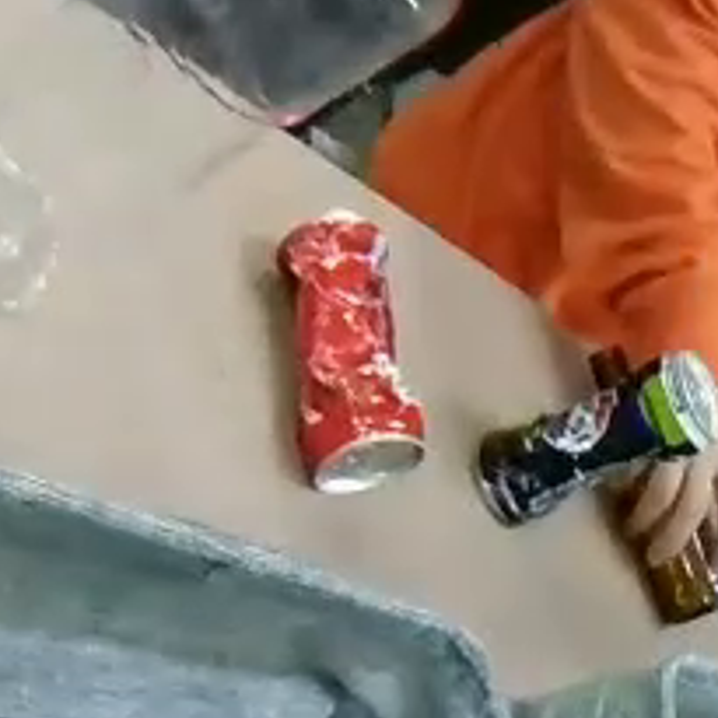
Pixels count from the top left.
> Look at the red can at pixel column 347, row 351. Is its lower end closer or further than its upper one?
closer
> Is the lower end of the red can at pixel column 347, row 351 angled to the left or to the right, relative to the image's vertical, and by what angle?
right by 9 degrees
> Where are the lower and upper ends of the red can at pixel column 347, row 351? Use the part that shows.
column 370, row 487 and column 326, row 215
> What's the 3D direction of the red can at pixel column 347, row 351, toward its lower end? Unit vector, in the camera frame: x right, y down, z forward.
[0.17, 0.88, -0.44]
